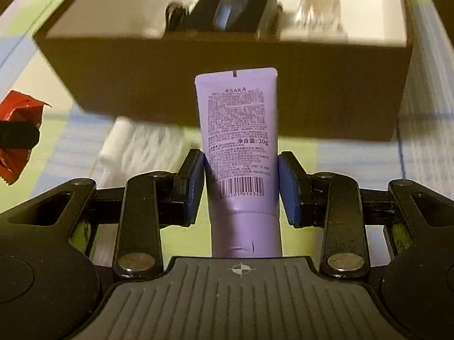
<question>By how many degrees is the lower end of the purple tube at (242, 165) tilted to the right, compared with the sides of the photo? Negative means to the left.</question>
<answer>3</answer>
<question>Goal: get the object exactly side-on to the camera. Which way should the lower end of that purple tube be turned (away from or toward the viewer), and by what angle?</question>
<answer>turn it 2° toward the viewer</answer>
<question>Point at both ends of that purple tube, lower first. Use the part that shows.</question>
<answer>(247, 259) and (237, 69)</answer>
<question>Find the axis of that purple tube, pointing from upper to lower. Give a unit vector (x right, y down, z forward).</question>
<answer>[0.05, 1.00, 0.05]</answer>
